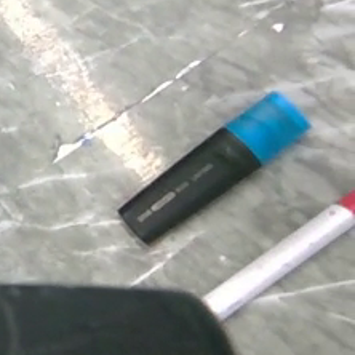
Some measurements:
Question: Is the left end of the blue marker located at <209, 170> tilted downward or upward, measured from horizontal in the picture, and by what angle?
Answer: down by 38 degrees

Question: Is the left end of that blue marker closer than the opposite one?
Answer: yes

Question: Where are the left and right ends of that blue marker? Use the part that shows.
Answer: <132, 230> and <294, 106>

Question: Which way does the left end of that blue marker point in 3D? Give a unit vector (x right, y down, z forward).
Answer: x=-0.75, y=0.65, z=-0.14

